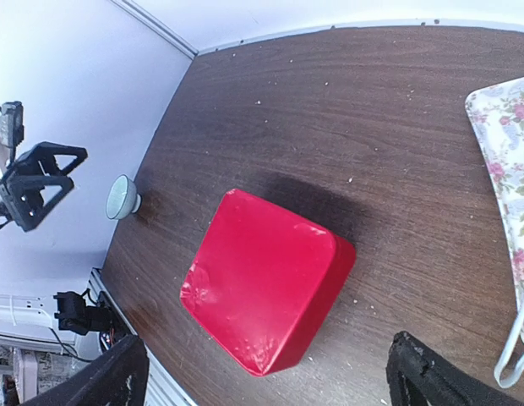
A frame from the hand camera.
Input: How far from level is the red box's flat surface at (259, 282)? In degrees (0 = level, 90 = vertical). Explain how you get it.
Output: Normal (right, down, forward): x=-0.60, y=-0.30, z=-0.75
Up: x=-0.59, y=-0.30, z=-0.75
Result: 1 deg
